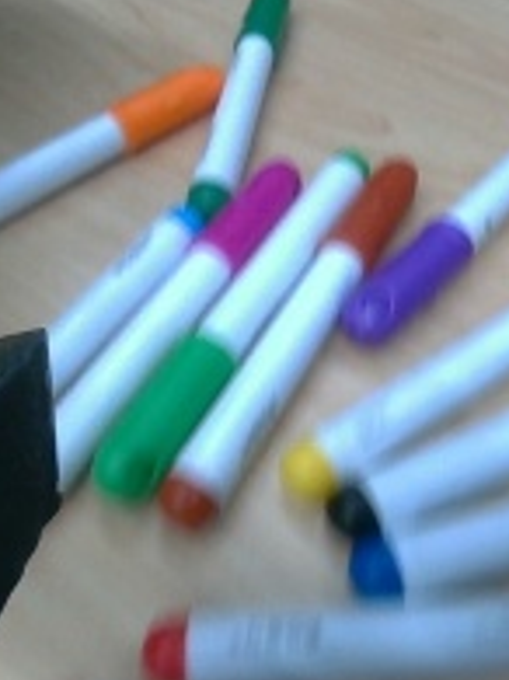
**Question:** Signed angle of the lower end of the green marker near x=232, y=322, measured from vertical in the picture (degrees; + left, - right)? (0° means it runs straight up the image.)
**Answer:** 36

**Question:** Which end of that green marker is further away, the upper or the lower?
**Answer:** upper

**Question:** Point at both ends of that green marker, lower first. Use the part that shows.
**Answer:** x=107, y=493 and x=358, y=153

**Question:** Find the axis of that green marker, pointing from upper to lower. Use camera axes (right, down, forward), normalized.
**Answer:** (-0.49, 0.69, -0.53)

